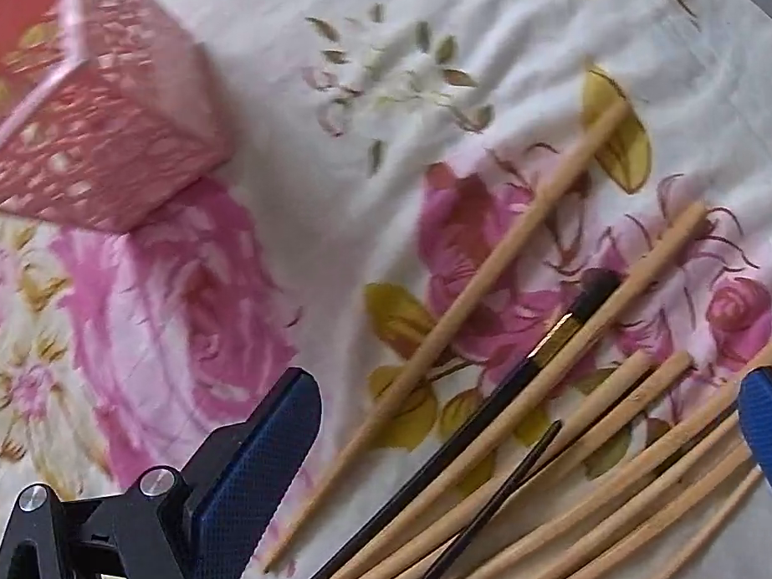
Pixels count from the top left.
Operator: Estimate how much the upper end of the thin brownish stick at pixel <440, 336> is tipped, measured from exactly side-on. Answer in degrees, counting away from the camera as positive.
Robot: -10
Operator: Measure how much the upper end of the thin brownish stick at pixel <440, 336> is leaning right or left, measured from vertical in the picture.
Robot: right by 38°
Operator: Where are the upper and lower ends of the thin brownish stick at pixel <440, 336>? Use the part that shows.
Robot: <623, 100> and <263, 569>
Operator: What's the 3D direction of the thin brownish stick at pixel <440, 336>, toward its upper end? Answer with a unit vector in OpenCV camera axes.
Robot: (0.61, -0.79, -0.12)
